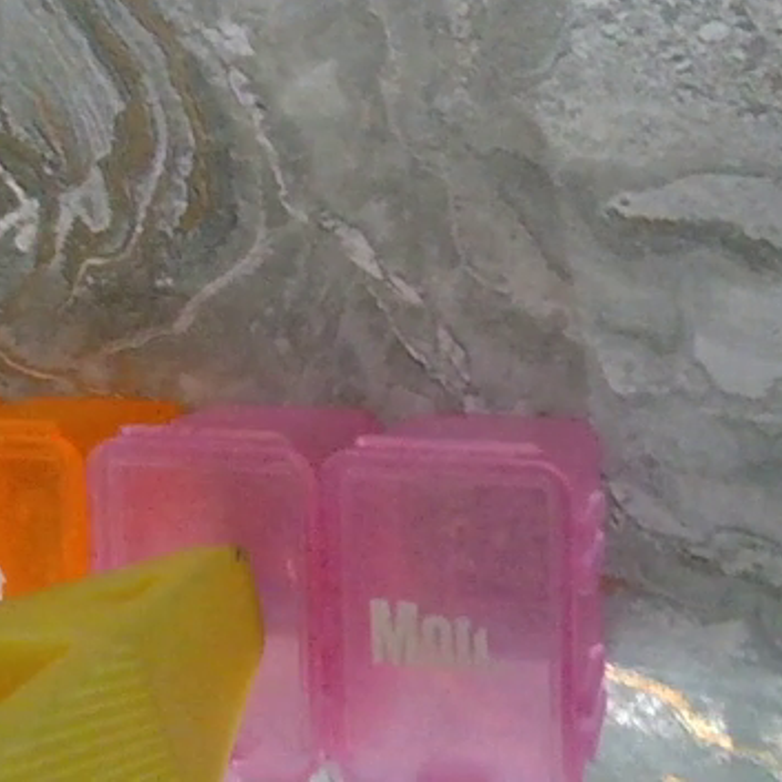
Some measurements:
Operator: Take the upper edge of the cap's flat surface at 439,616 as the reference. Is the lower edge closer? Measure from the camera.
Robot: No.
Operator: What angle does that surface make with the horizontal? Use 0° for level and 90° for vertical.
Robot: 1°.
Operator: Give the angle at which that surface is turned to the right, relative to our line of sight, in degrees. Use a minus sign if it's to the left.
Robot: -20
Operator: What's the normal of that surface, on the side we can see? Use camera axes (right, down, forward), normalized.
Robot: x=-0.37, y=0.20, z=-0.91
